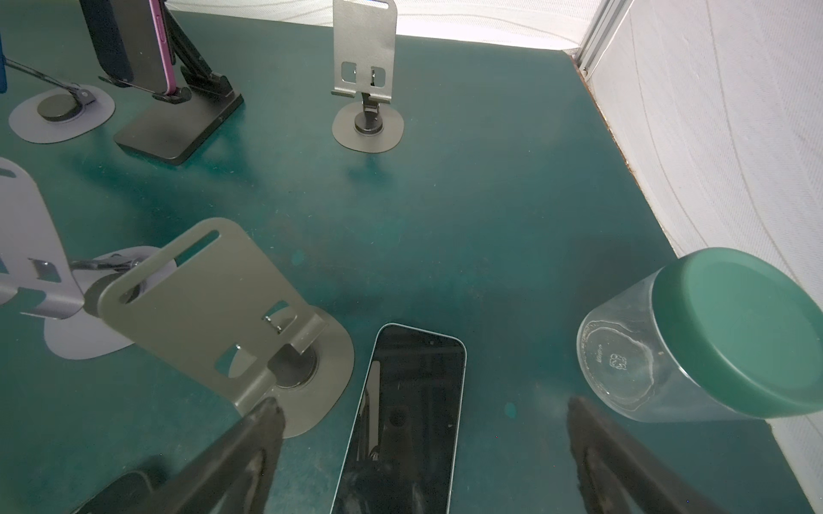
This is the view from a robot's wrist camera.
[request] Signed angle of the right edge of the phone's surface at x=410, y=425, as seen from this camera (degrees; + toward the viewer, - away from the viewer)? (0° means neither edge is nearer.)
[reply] -4
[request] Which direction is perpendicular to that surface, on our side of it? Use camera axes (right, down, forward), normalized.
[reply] (0.07, -0.49, -0.87)
